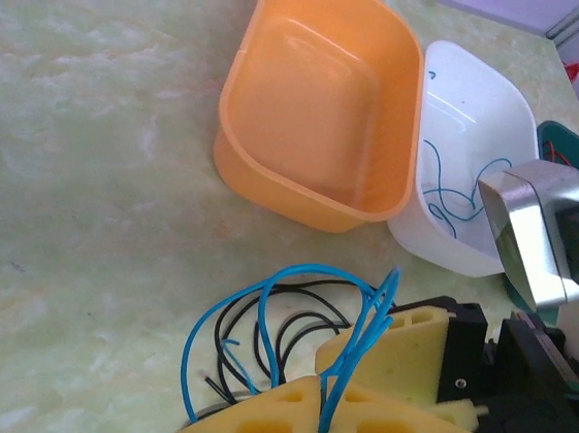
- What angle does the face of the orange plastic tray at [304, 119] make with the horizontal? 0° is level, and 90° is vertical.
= 1°
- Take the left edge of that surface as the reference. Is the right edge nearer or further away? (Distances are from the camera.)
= further away
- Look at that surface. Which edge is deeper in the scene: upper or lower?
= the upper edge
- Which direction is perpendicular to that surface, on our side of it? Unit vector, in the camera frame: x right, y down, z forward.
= [0.41, -0.36, -0.84]
